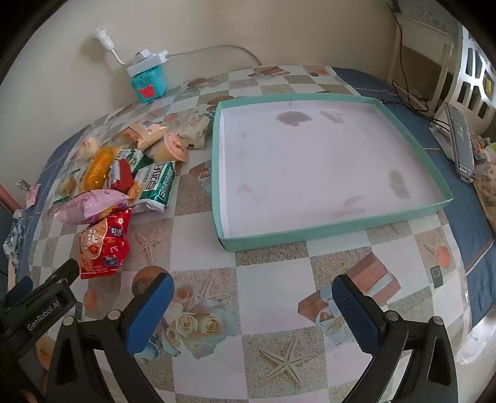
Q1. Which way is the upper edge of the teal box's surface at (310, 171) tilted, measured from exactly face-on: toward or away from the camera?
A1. away from the camera

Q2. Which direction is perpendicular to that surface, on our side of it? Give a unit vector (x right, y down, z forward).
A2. [-0.12, -0.54, -0.83]

